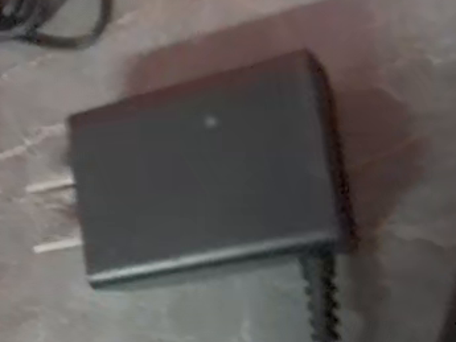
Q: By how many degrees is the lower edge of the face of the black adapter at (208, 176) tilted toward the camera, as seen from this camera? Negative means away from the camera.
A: 7
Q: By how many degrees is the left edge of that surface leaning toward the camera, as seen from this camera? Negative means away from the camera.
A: -19
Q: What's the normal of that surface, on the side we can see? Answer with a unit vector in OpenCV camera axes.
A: (-0.31, -0.11, -0.95)
